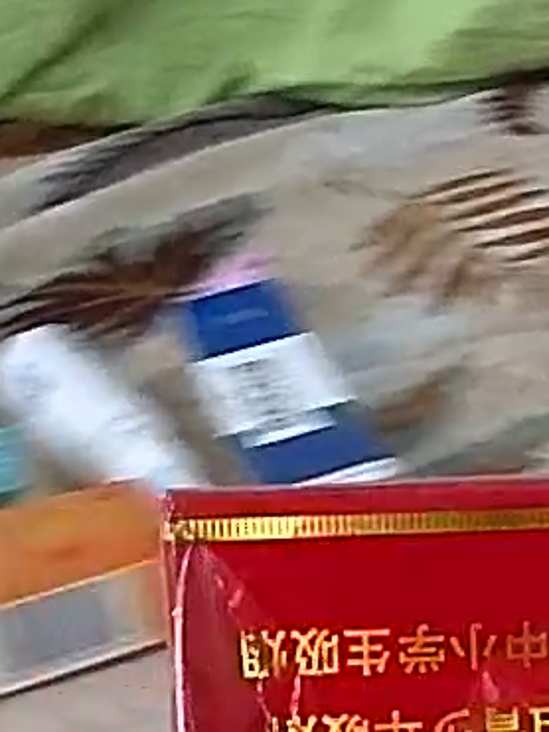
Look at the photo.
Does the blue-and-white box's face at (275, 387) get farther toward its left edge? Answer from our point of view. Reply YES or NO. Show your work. Normal (right, down, forward): [-0.12, -0.82, -0.56]
Result: YES
